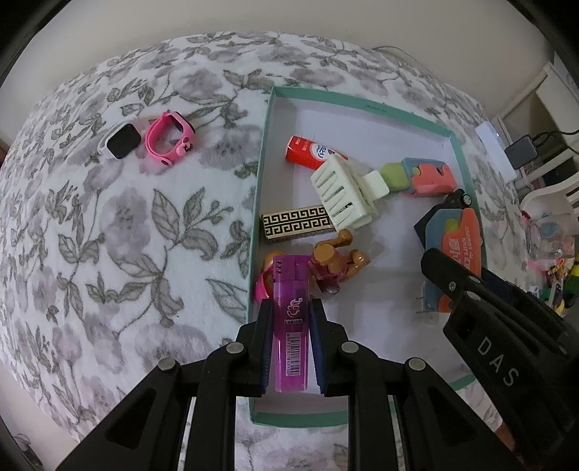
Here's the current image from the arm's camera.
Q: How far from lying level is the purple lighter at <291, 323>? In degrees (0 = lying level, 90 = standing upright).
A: 1°
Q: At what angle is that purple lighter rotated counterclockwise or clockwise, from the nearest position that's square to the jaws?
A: 0°
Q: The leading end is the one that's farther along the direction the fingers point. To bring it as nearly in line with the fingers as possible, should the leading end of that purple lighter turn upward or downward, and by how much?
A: Turn it downward by 65°
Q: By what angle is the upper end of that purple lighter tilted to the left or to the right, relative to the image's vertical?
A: 0°
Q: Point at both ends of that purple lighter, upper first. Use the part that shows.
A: <291, 254> and <291, 392>
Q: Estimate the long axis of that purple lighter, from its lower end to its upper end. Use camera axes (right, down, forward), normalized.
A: (0.00, -0.97, 0.23)
